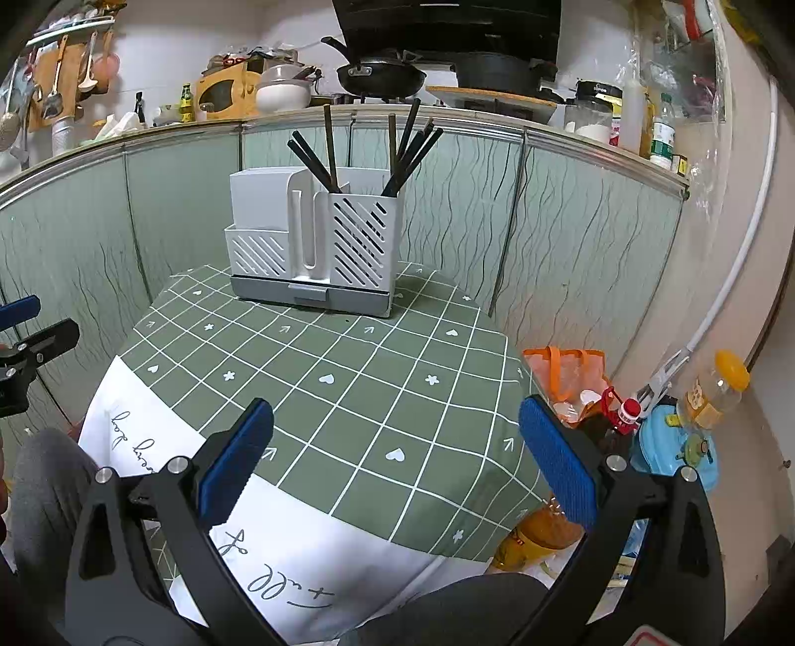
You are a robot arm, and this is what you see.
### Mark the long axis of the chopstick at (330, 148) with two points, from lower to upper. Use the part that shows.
(335, 192) and (326, 104)

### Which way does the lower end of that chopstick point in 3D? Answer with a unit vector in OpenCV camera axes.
(-0.02, 0.57, 0.82)

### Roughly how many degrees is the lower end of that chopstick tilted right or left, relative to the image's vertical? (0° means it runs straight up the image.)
Right by 6°

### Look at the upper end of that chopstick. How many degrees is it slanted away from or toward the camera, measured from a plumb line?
Toward by 19°

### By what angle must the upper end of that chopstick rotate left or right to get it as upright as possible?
Turn it right by 8°

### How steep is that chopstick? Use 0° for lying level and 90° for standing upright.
69°

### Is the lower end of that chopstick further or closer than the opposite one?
Further

